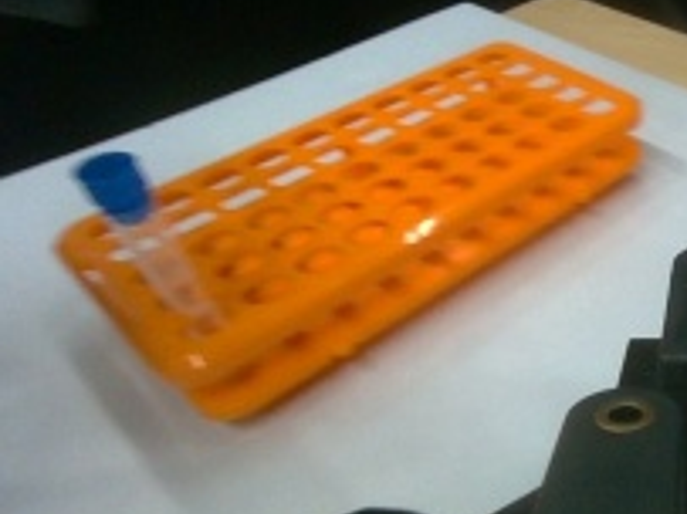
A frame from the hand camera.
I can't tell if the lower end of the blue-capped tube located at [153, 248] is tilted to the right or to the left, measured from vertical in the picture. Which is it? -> right
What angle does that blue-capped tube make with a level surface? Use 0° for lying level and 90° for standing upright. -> 81 degrees
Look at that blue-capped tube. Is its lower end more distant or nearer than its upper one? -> more distant
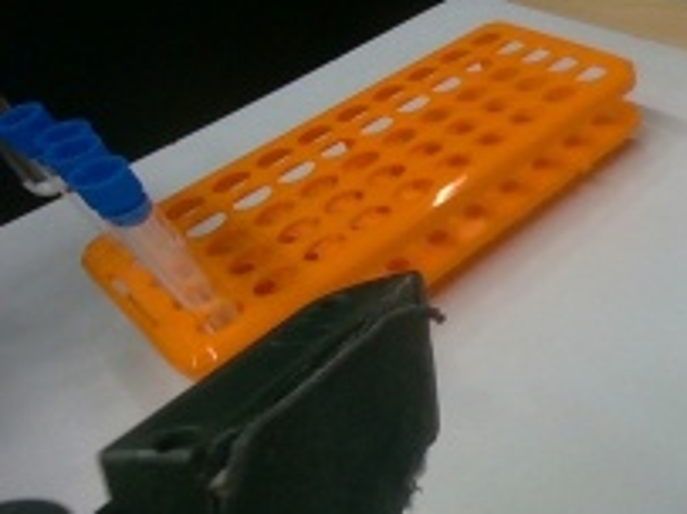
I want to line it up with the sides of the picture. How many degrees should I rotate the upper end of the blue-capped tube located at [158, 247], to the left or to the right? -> turn it 40 degrees right
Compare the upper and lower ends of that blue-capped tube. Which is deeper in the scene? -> lower
